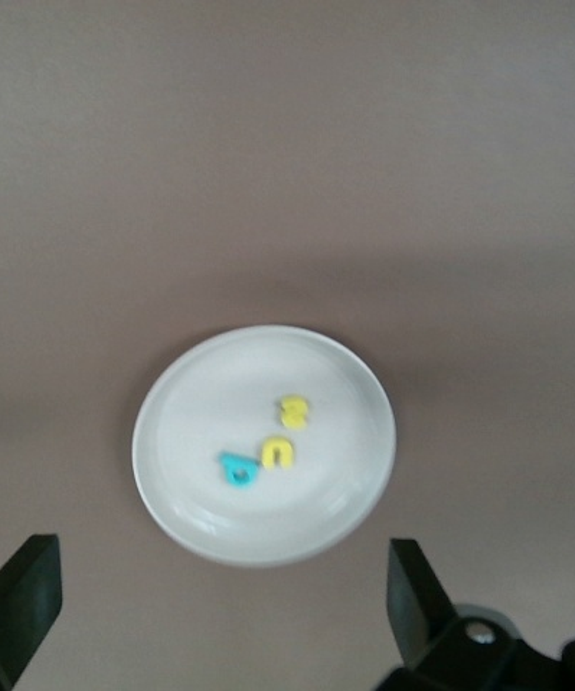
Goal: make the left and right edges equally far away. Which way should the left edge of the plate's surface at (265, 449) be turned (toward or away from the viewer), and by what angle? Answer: Turn it away from the viewer by 7 degrees
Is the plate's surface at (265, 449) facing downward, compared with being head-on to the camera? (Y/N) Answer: Y
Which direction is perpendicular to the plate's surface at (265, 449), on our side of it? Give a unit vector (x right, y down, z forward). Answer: x=0.14, y=0.29, z=-0.95
